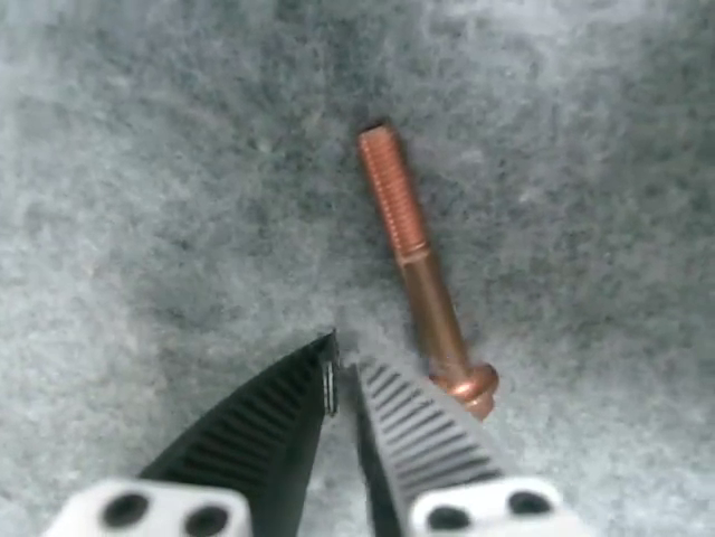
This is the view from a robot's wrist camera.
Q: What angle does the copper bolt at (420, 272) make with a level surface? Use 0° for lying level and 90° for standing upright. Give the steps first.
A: Ends: lower (473, 420); upper (369, 128)
Axis, upper to lower (right, down, forward): (0.35, 0.88, 0.31)
Up: (-0.08, 0.42, -0.90)
Result: 3 degrees.
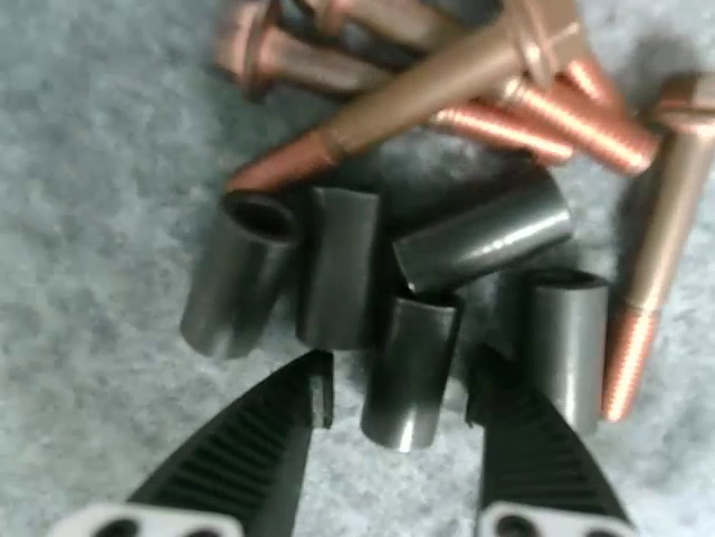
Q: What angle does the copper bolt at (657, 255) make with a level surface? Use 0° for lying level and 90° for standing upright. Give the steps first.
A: Ends: upper (707, 74); lower (610, 420)
Axis, lower to upper (right, down, forward): (0.09, -0.95, -0.31)
Up: (-0.08, 0.22, -0.97)
Result: 4 degrees.
